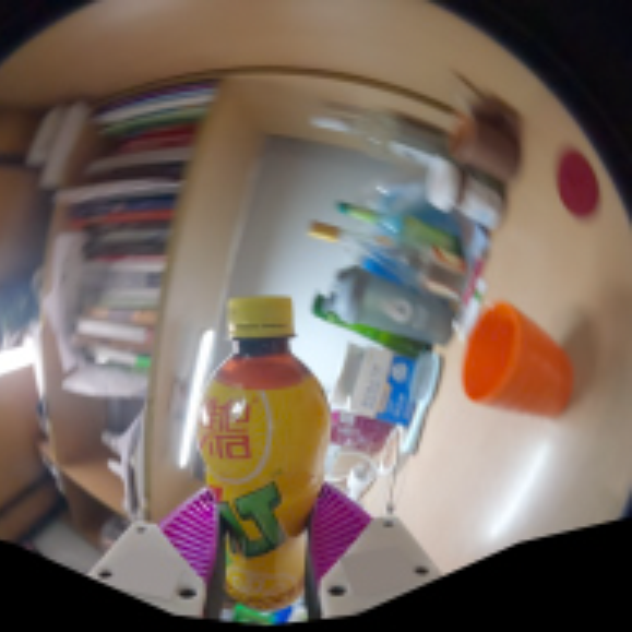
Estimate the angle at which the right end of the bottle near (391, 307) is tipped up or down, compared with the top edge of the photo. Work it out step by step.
Ends: right (452, 328); left (328, 289)
Result: 17 degrees down
